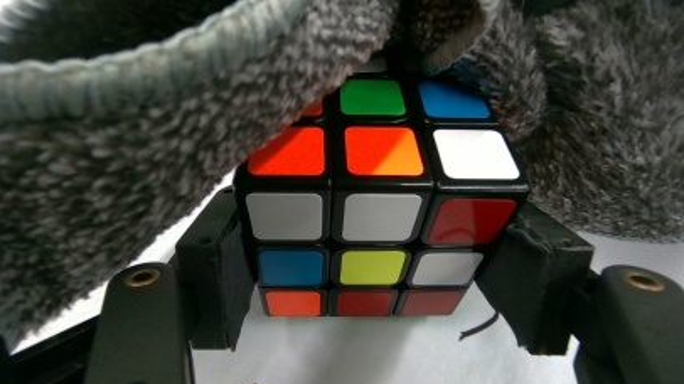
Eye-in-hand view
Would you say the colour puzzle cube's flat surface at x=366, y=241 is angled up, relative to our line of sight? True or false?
False.
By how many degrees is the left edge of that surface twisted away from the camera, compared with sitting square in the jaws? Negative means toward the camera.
0
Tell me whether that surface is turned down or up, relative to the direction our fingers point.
Down.
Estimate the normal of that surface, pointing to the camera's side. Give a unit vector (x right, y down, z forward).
x=0.03, y=0.71, z=-0.70
